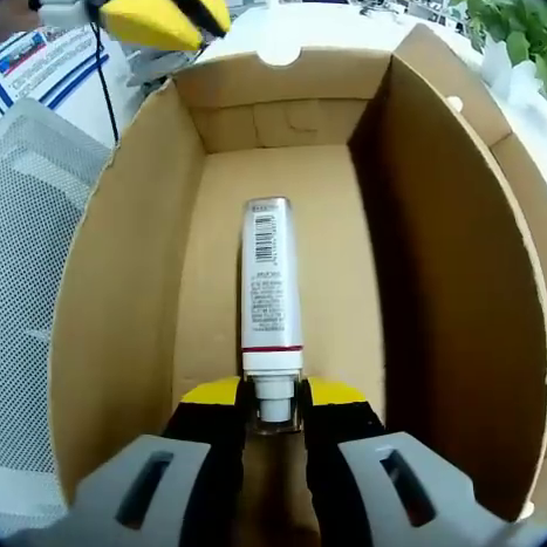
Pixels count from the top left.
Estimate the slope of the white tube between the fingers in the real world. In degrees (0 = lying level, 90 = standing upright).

4 degrees.

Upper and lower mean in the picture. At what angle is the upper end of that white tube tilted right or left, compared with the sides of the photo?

Left by 1 degree.

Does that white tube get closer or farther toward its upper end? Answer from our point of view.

Farther.

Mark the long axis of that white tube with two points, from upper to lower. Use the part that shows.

(268, 197) and (273, 433)

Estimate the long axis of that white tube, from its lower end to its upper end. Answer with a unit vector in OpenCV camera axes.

x=-0.03, y=-0.95, z=0.31

